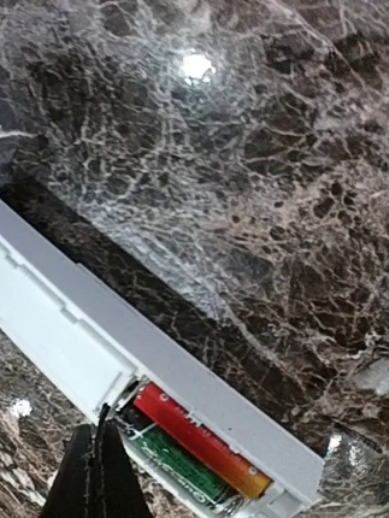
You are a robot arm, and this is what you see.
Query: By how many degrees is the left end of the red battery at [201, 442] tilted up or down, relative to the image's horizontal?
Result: 40° up.
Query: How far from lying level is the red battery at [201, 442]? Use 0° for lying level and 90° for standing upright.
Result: 1°.
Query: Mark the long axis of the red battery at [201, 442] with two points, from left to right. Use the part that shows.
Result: [141, 391] and [263, 492]
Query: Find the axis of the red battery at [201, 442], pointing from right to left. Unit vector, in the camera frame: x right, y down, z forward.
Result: (-0.79, -0.56, 0.26)
